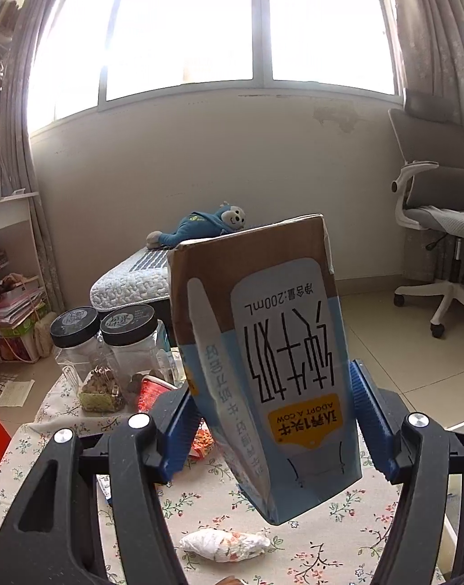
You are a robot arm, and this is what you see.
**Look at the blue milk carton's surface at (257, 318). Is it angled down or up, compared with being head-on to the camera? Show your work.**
Normal (right, down, forward): x=0.20, y=0.12, z=-0.97
Result: down

